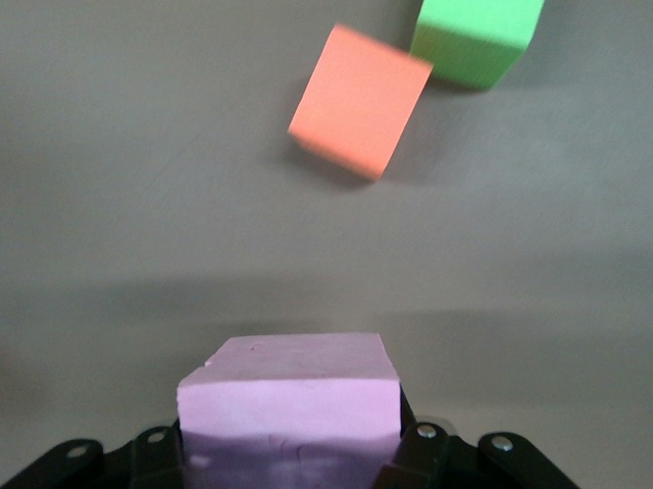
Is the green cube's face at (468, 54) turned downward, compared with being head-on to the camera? Yep.
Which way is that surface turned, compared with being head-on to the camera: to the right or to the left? To the left.
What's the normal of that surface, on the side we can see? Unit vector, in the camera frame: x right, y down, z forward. x=-0.26, y=0.96, z=0.03
